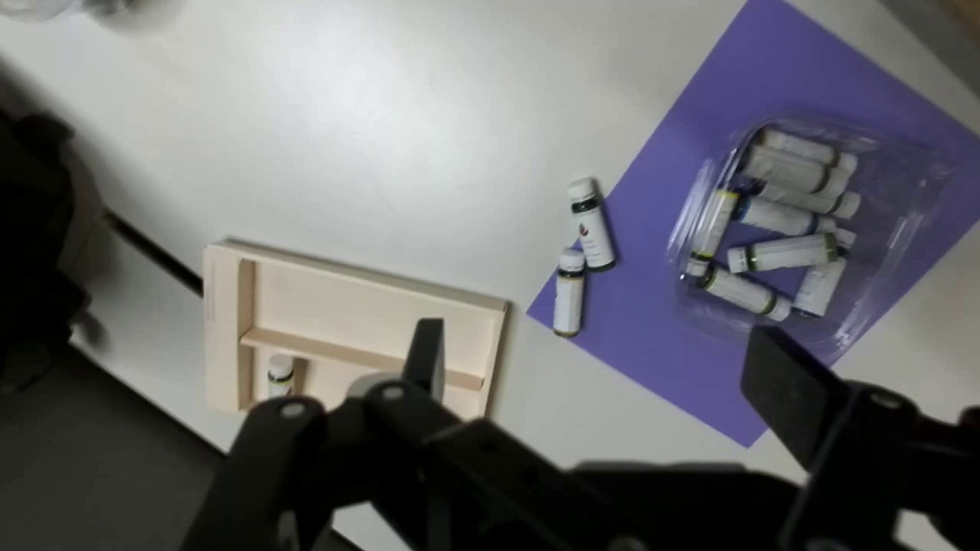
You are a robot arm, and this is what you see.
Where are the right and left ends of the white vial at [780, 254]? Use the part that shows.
[837, 246] and [728, 262]
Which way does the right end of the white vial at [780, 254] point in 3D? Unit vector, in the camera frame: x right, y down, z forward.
(0.91, -0.14, -0.40)
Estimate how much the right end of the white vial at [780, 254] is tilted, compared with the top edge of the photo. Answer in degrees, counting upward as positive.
8
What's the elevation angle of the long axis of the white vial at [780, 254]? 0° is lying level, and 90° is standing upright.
12°
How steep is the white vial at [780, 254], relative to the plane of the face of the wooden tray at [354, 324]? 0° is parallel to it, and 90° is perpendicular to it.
11°
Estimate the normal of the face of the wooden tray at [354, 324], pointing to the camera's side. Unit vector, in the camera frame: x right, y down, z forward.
(-0.14, 0.35, -0.93)
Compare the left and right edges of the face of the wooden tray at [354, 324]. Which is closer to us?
Right
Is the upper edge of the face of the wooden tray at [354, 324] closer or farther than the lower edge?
Closer
